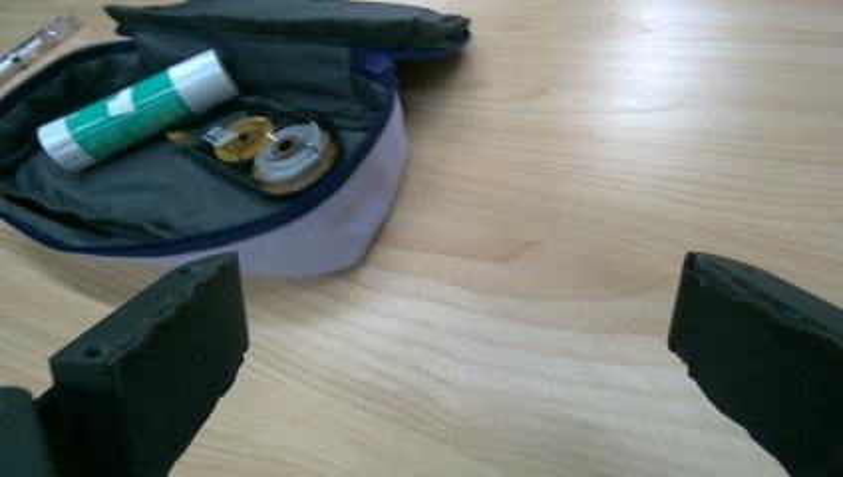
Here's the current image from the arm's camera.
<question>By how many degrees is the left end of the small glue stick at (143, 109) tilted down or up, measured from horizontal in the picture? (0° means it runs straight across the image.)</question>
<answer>down by 24°</answer>
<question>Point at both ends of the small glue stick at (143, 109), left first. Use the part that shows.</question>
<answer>(47, 152) and (226, 71)</answer>
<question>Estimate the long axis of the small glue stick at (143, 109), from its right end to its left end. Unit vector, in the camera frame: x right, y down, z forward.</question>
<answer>[-0.89, 0.45, -0.09]</answer>
